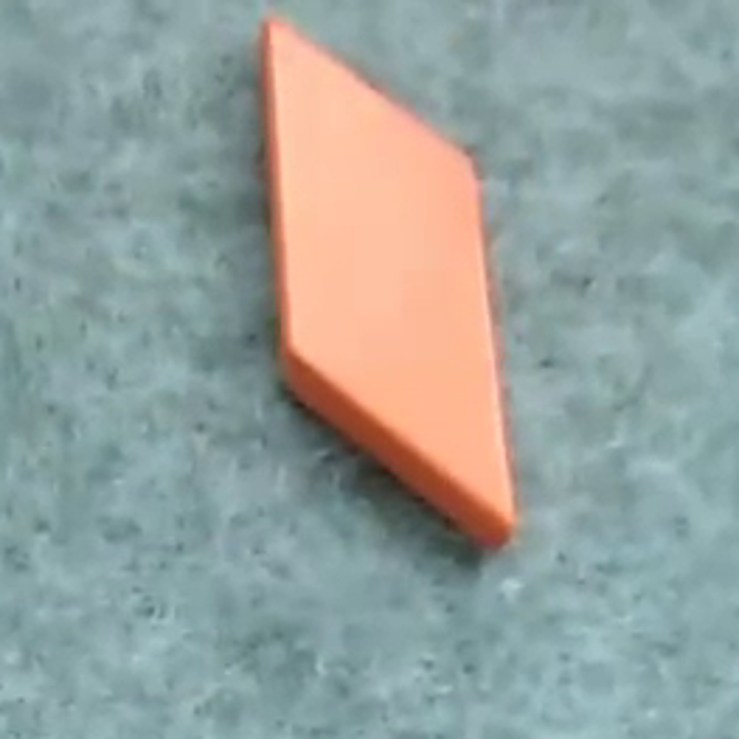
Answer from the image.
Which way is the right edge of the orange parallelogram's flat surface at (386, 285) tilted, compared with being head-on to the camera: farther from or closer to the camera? farther
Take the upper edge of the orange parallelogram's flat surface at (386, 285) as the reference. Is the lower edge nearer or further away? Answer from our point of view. nearer
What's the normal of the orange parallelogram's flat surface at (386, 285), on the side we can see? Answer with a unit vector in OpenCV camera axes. x=0.11, y=-0.47, z=-0.87
